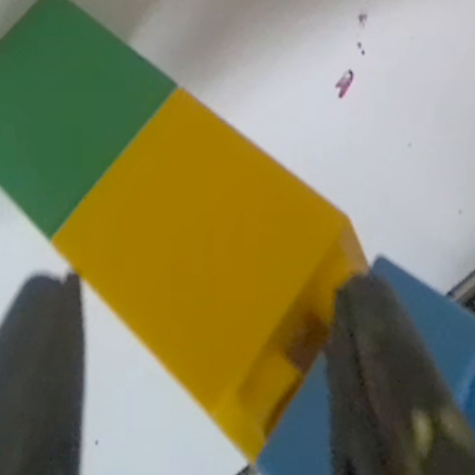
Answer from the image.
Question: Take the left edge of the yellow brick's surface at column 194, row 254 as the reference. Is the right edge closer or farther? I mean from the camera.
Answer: Closer

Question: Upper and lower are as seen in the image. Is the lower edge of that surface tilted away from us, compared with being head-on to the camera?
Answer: No

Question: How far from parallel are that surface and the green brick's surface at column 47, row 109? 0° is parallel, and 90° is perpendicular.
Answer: 4 degrees

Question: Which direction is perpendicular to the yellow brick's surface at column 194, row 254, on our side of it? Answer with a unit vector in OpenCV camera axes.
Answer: (-0.23, -0.30, -0.92)

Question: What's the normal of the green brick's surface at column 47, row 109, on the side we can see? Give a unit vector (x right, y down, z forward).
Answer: (-0.28, -0.35, -0.89)

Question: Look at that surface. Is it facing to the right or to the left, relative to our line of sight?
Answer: Left

